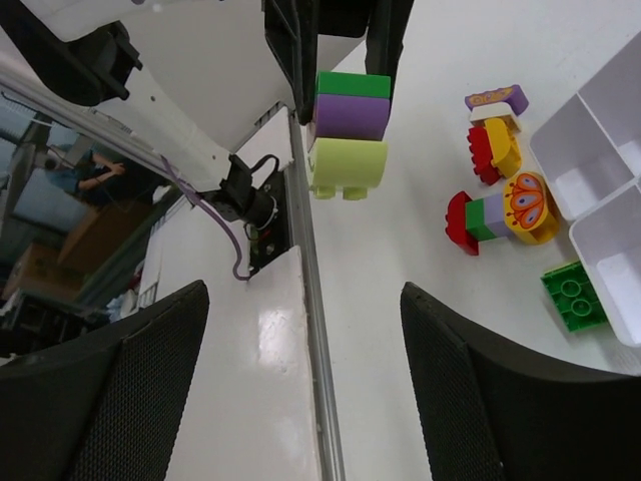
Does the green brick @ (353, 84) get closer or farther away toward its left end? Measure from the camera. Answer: Closer.
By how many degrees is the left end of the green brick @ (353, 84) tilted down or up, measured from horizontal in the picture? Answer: Up by 4°.
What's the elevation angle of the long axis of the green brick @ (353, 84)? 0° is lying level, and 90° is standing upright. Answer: 50°.
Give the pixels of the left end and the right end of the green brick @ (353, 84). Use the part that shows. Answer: (316, 81) and (391, 87)
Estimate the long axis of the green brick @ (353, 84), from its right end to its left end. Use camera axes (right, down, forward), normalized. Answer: [-0.99, -0.03, -0.12]
